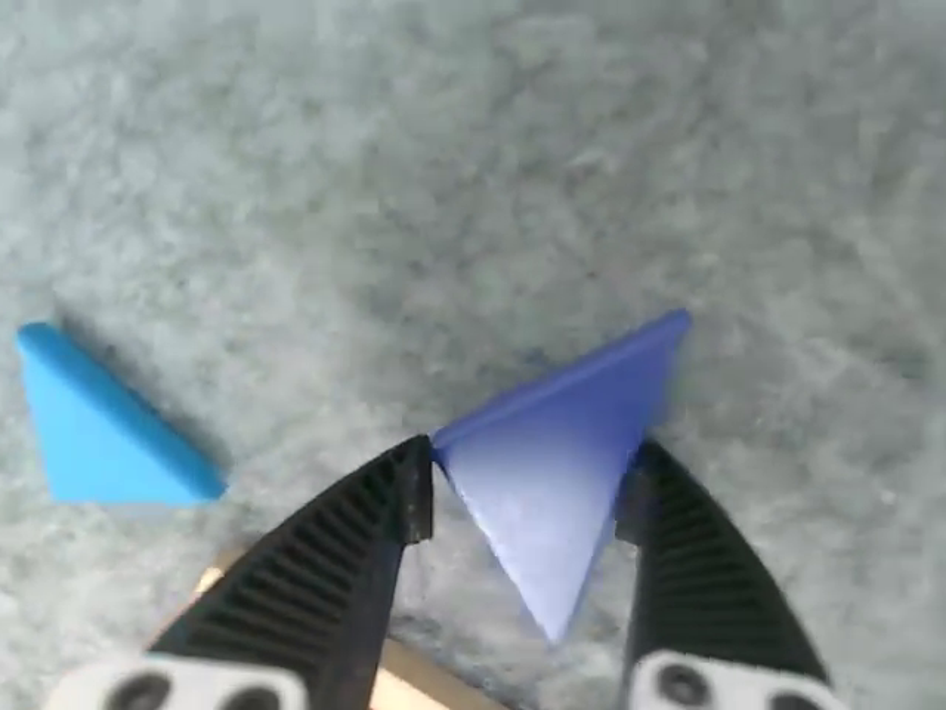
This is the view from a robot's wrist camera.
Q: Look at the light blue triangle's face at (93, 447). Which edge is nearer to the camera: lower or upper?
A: upper
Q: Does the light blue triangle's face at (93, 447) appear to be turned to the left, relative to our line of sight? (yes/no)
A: yes
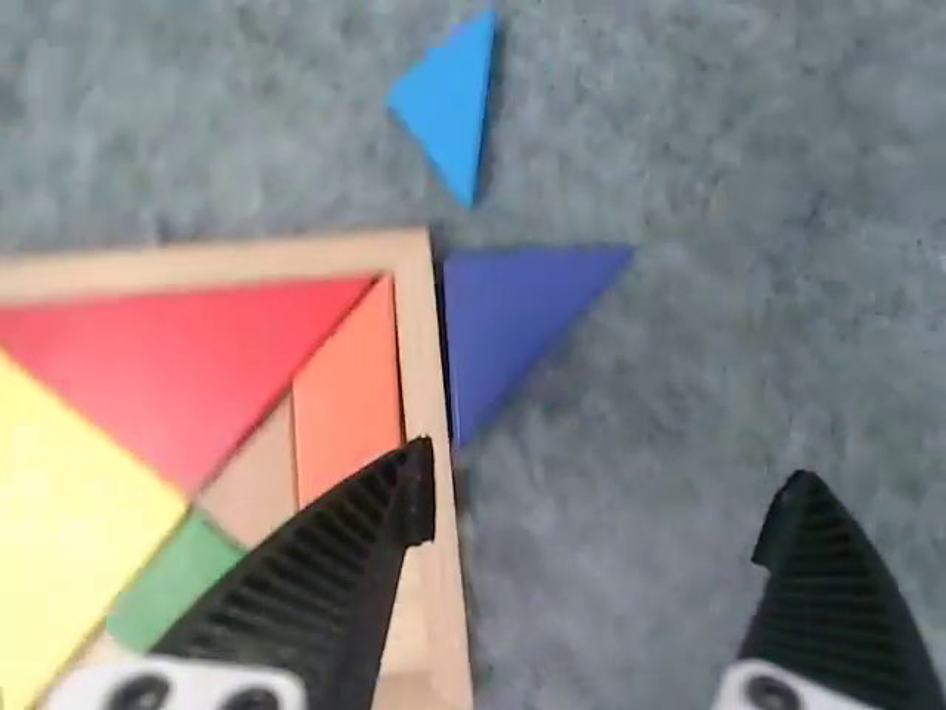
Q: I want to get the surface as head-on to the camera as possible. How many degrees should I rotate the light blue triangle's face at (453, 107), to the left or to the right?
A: turn it 3° left
